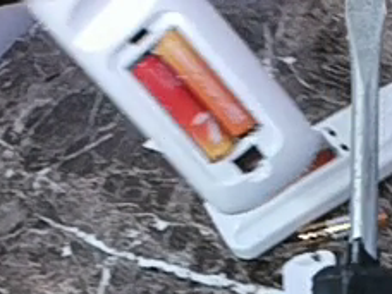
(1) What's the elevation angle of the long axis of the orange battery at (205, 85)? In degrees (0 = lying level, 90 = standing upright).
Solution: 51 degrees
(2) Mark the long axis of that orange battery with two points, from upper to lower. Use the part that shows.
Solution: (163, 36) and (247, 133)
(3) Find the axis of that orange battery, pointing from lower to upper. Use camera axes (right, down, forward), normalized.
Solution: x=-0.66, y=-0.75, z=-0.02
